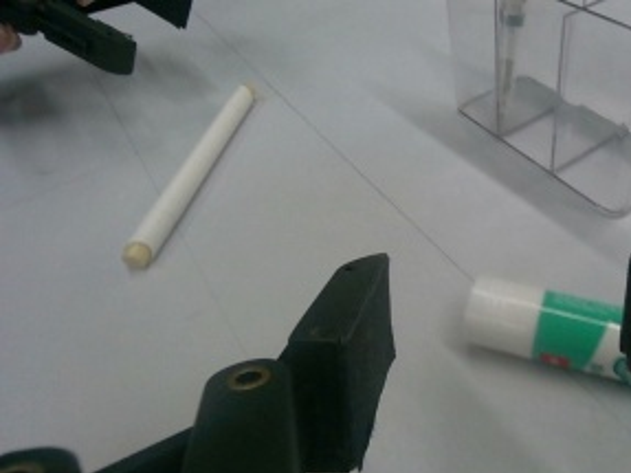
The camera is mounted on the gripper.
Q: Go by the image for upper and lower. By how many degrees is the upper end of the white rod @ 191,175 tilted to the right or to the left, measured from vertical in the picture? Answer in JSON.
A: {"direction": "right", "degrees": 34}
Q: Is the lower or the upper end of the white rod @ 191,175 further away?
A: upper
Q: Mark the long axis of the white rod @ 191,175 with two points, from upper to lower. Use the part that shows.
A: 249,88 and 130,267
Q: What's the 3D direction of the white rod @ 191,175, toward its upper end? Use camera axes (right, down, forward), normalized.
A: x=0.27, y=-0.74, z=0.62
